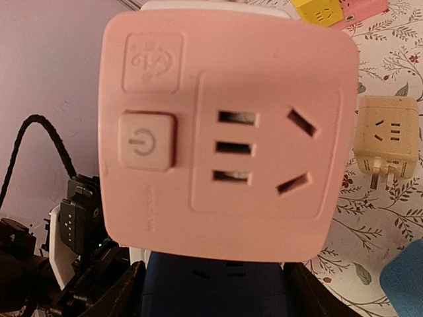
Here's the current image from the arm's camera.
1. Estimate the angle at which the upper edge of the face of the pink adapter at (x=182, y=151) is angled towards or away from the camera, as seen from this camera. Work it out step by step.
Normal (right, down, forward): x=-0.02, y=0.25, z=-0.97
Result: 13° towards.
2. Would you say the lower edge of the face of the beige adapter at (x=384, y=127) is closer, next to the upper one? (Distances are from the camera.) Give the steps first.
Normal (right, down, forward): x=-0.67, y=-0.36, z=-0.65
Result: Yes.
